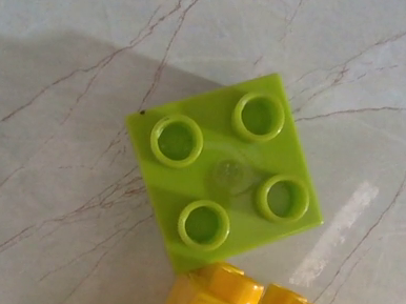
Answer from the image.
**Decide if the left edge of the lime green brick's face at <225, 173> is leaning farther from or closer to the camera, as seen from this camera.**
closer

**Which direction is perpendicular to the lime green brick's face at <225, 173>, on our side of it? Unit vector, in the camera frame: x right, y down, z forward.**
[0.09, -0.10, -0.99]

